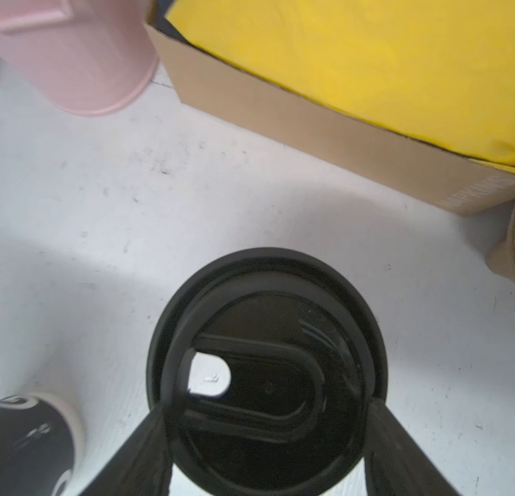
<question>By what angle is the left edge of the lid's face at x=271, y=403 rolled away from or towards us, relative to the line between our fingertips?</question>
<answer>2° away</answer>
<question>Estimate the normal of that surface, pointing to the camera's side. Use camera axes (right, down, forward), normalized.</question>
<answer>[-0.02, -0.12, -0.99]</answer>
